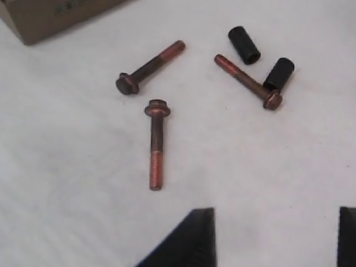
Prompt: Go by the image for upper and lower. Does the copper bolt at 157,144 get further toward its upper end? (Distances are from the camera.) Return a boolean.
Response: True

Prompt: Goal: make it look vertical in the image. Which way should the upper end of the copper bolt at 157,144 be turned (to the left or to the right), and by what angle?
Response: Turn it 1 degree left.

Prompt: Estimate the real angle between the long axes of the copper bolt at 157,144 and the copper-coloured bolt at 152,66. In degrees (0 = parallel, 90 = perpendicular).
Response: 42 degrees.

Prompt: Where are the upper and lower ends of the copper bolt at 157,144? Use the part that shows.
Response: 158,99 and 156,190

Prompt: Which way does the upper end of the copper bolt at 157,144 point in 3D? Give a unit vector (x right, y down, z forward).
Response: x=-0.01, y=-0.90, z=0.44

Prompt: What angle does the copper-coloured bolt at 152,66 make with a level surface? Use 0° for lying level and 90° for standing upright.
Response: 7 degrees.

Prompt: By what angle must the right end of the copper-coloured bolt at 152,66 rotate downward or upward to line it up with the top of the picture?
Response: Turn it 36 degrees down.

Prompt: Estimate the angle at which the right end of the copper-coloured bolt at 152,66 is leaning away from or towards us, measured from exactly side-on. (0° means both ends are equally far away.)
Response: 31 degrees away.

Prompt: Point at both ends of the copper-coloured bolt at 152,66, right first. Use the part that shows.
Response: 184,43 and 119,90

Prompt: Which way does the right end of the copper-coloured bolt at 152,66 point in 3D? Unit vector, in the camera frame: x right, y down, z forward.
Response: x=0.65, y=-0.61, z=0.46

